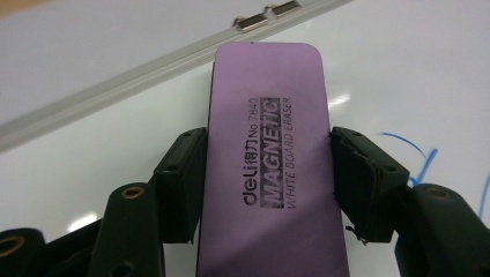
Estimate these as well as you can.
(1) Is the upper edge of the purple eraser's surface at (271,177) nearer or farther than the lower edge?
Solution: farther
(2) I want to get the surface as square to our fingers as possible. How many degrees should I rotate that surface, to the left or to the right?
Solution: turn it left by 2°
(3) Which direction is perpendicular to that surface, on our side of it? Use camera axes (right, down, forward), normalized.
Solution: x=0.02, y=-0.39, z=-0.92
